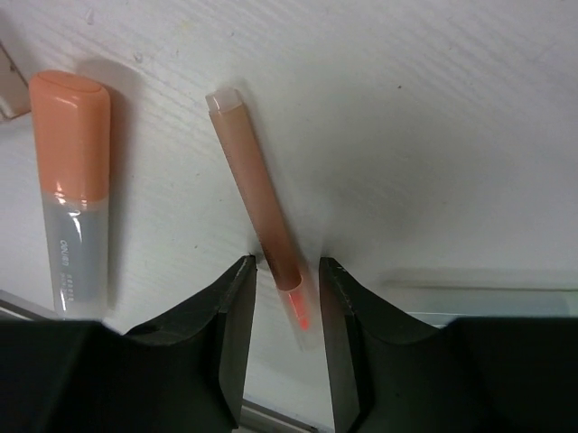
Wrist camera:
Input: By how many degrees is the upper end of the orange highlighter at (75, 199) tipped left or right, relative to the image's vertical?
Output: Left by 3 deg.
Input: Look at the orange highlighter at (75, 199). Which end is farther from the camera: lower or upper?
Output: The lower end.
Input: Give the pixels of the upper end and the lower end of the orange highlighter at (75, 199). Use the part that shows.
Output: (68, 71) and (83, 323)
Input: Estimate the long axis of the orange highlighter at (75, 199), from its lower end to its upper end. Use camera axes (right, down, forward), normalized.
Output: [0.29, -0.78, -0.55]
